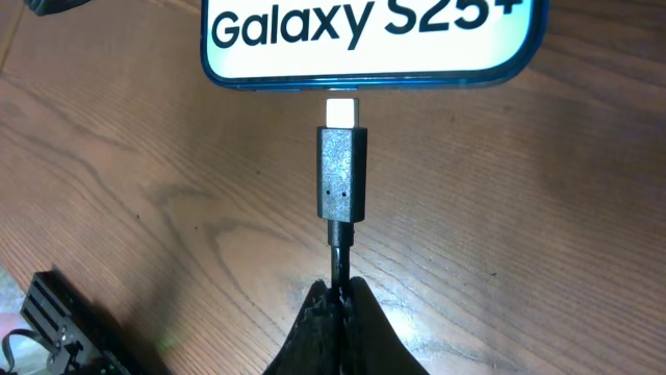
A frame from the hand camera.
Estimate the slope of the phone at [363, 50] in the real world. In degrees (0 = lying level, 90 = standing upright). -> 6 degrees.
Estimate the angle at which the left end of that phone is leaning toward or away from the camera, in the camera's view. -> Away by 18 degrees.
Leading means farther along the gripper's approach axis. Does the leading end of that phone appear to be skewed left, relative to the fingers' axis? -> Yes.
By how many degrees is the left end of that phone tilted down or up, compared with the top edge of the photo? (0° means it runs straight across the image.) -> Down by 3 degrees.
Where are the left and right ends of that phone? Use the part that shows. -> [201, 58] and [542, 43]
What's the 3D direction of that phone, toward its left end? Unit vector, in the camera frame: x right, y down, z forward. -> (-0.94, -0.09, 0.33)
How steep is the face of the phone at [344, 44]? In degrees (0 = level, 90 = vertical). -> 13 degrees.
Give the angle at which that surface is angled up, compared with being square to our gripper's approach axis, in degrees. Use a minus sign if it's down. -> 18
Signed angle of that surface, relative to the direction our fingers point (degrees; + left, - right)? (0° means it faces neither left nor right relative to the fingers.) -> 21
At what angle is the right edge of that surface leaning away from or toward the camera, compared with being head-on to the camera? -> Toward by 19 degrees.
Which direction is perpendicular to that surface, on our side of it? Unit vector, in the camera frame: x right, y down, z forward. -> (-0.34, 0.10, -0.93)
